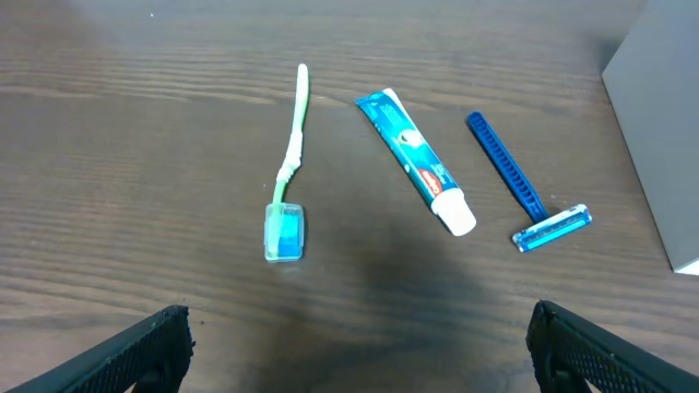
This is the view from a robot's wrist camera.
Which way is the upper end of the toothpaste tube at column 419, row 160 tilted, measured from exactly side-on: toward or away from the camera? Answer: Away.
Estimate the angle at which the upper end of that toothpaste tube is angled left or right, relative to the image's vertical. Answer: Left by 34 degrees.
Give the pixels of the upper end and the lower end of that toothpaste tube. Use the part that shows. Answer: column 371, row 89 and column 467, row 232
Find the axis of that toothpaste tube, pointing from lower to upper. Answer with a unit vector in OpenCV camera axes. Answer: (-0.37, -0.76, 0.54)
